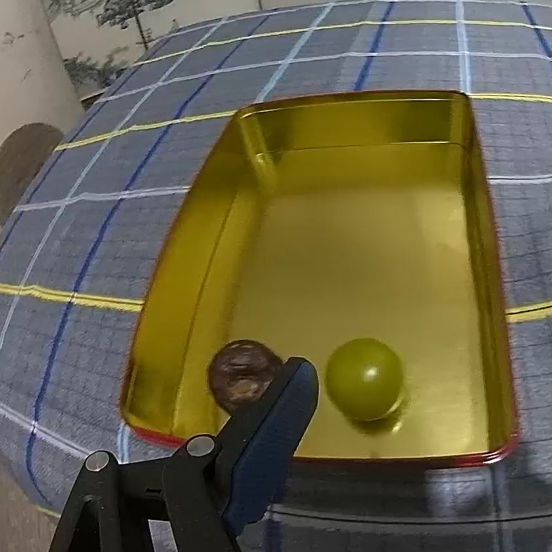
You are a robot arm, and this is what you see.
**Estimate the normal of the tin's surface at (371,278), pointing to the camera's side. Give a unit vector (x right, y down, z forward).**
(-0.31, -0.56, -0.77)

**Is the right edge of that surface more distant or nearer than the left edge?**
nearer

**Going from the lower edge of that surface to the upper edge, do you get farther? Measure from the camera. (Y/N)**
Y

